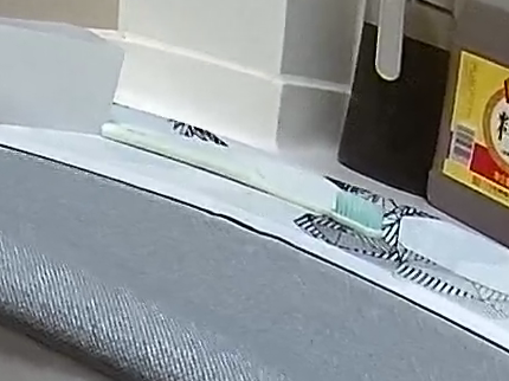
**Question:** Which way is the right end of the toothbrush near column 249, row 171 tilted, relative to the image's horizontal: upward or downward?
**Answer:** Downward

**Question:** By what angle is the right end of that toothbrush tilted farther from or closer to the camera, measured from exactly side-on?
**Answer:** 28 degrees closer to the camera

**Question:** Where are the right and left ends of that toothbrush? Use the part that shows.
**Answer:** column 392, row 225 and column 102, row 128

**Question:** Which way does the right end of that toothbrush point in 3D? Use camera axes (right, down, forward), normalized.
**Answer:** x=0.86, y=0.25, z=-0.45

